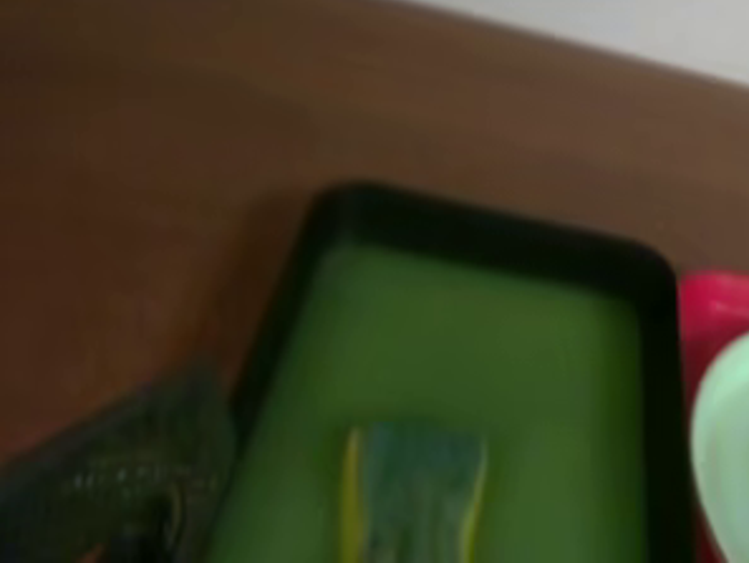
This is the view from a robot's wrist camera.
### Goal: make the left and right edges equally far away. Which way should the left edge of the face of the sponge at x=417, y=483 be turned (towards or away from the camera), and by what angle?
Turn it 6° away from the camera.

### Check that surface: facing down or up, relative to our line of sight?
Up.

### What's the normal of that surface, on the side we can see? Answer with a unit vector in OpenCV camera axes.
(0.06, -0.66, -0.75)

